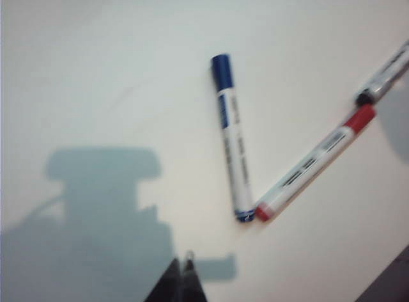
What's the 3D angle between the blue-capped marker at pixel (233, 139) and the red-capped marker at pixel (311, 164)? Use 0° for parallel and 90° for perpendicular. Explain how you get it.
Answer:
Ends: upper (219, 54); lower (246, 221)
Axis, lower to upper (right, down, forward): x=-0.15, y=-0.99, z=0.07
Other ends: right (372, 107); left (257, 216)
Other axis, left to right: x=0.75, y=-0.63, z=0.19
Result: 58 deg
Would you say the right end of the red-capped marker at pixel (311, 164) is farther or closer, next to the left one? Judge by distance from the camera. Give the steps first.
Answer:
Ends: right (372, 107); left (257, 216)
Axis, left to right (right, down, forward): x=0.75, y=-0.63, z=0.19
Result: Farther
